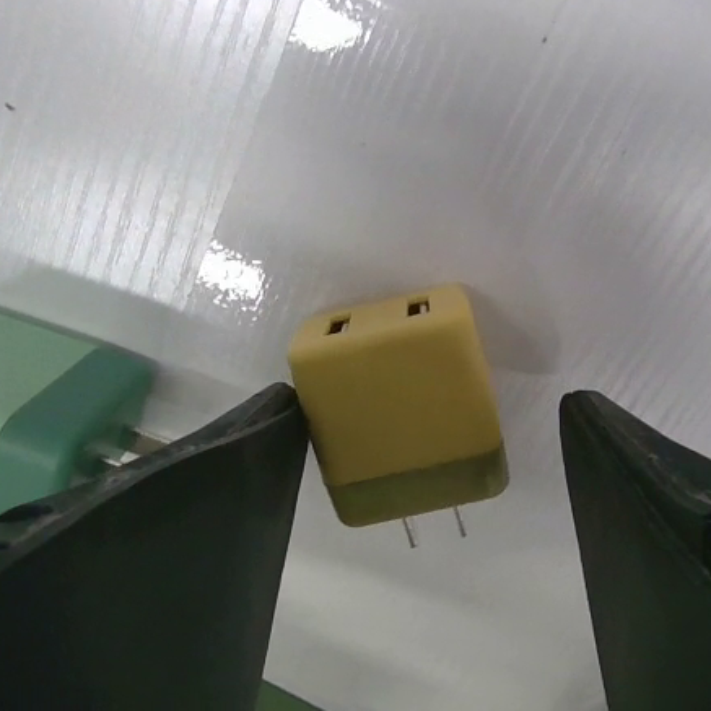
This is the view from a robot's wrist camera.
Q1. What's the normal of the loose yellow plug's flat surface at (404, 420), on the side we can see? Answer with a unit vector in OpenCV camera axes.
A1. x=-0.11, y=0.31, z=-0.94

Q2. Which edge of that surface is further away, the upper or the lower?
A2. Lower

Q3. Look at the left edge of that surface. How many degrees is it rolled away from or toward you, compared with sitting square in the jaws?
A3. Toward by 1°

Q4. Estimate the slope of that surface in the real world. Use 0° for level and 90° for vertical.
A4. 6°

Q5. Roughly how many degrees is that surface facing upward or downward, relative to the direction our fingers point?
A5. Up by 35°

